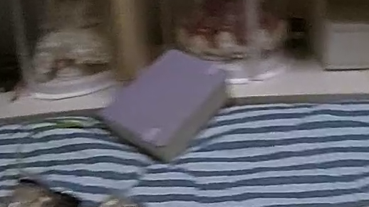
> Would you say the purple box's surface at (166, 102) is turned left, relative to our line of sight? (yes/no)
Yes.
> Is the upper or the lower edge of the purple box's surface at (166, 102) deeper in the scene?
Upper.
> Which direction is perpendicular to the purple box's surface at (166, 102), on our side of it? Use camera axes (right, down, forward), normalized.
x=-0.13, y=-0.68, z=-0.72
